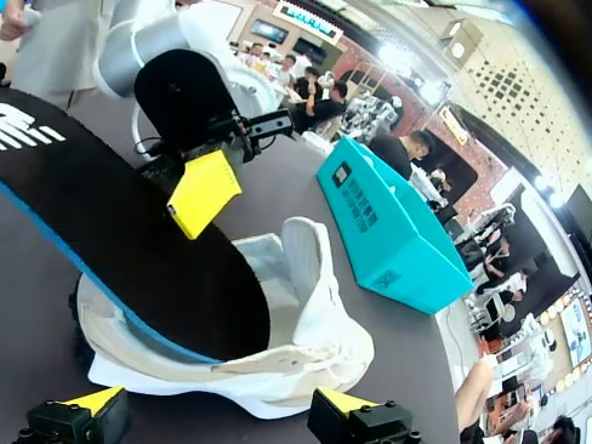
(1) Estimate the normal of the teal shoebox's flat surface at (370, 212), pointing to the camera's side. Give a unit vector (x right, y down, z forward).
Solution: x=-0.82, y=-0.33, z=-0.46
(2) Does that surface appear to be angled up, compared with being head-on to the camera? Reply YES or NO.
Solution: YES
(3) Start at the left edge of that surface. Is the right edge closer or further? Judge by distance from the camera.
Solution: Closer
